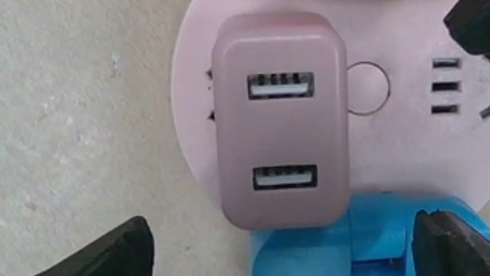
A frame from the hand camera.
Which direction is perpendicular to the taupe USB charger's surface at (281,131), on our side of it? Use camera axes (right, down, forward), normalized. (0.03, 0.22, -0.98)
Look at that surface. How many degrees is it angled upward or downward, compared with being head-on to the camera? 12 degrees downward
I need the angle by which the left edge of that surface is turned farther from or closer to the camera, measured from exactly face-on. 5 degrees closer to the camera
